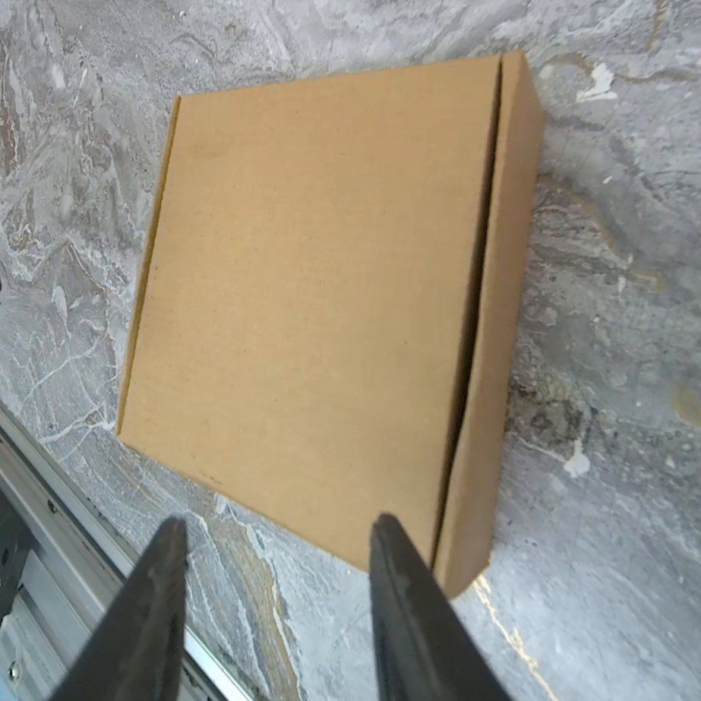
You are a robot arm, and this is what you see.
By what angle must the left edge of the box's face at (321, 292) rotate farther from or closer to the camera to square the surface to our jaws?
turn it 37 deg closer to the camera
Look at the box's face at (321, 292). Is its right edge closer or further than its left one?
closer
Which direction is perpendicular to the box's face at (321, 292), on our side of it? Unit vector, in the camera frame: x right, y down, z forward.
(-0.47, -0.02, -0.88)
